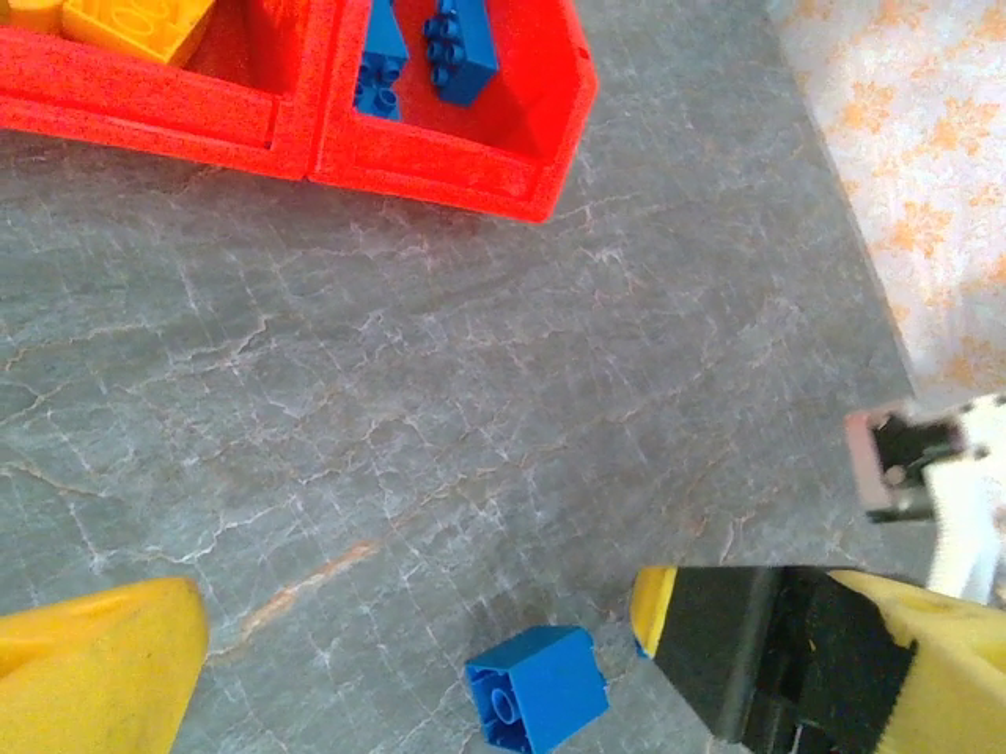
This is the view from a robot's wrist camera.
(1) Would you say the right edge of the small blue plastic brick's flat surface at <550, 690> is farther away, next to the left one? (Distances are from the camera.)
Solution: yes
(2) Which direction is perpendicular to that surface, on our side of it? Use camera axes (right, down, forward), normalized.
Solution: [0.53, -0.31, -0.79]
